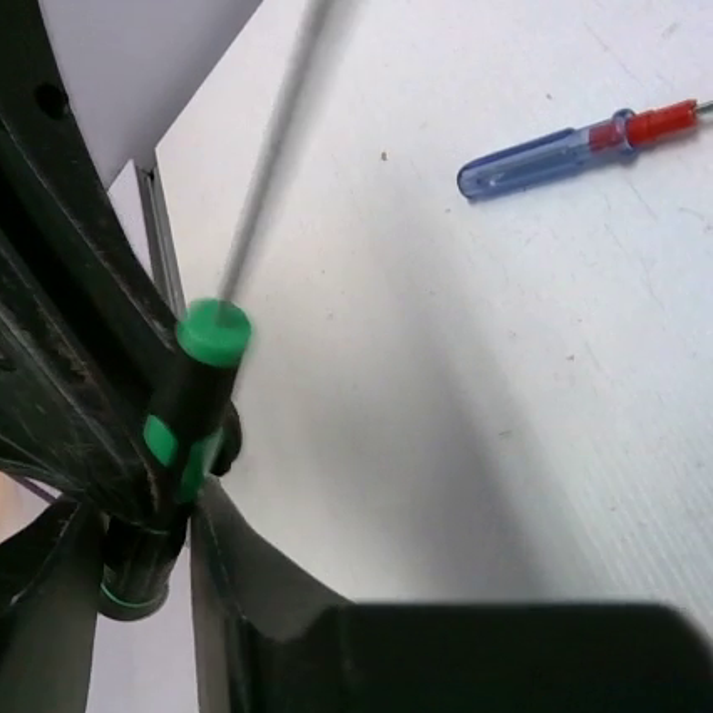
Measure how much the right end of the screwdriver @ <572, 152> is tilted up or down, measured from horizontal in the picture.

17 deg up

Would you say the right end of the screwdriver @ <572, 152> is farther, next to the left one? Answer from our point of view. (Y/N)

N

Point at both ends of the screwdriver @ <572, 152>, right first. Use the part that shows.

<712, 108> and <458, 186>

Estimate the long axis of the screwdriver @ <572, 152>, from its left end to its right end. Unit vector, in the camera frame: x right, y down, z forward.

[0.76, -0.06, -0.65]

